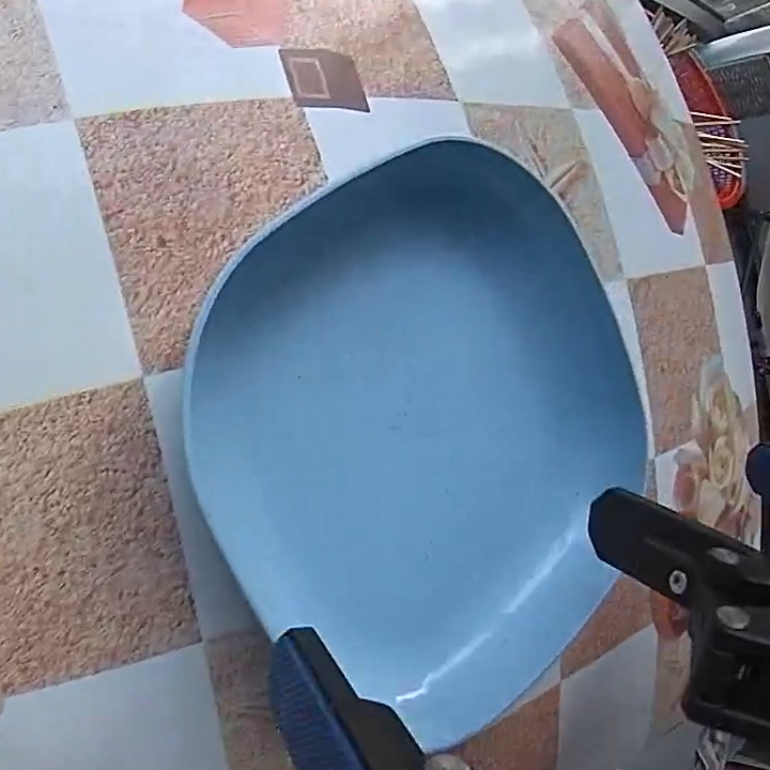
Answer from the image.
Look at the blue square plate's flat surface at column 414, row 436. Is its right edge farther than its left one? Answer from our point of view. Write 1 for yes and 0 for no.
1

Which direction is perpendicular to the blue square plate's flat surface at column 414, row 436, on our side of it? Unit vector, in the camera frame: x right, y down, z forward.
(0.55, -0.03, -0.83)

